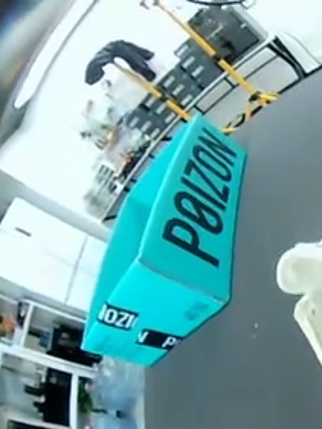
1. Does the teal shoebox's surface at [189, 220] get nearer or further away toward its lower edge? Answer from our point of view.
nearer
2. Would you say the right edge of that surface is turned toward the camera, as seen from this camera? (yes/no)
no
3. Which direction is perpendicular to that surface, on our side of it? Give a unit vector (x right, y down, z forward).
[0.50, -0.57, -0.65]
